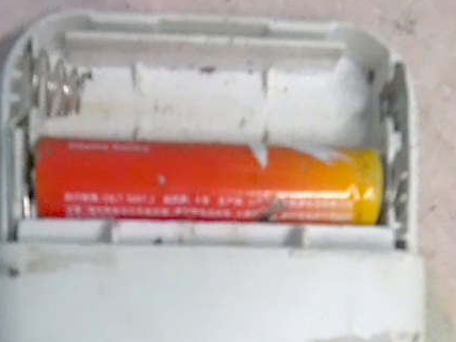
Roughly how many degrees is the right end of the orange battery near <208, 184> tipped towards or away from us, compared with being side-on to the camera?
away from us by 5 degrees

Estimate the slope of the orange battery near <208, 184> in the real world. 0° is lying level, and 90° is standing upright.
1 degree

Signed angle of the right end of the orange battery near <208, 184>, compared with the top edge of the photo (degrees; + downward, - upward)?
2

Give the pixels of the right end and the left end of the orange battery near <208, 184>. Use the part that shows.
<383, 189> and <33, 179>

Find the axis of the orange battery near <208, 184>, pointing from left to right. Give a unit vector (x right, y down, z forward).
[0.99, 0.03, 0.11]

